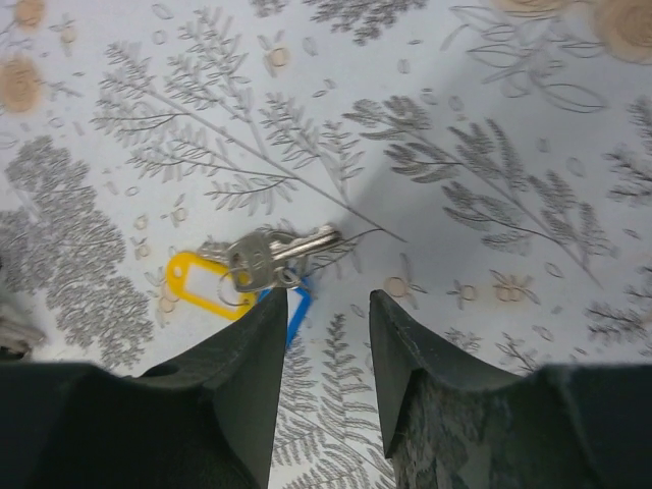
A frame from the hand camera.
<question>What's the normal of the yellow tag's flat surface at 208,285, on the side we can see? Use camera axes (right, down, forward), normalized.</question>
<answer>x=-0.32, y=0.08, z=-0.94</answer>
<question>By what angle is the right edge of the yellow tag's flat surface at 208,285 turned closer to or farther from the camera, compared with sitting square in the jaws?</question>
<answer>closer to the camera by 18 degrees</answer>
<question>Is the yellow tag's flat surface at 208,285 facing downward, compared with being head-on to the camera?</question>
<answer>yes</answer>
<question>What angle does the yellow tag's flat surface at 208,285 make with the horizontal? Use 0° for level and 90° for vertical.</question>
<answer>1 degree</answer>
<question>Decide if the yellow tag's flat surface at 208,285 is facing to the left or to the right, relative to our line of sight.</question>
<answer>to the left</answer>
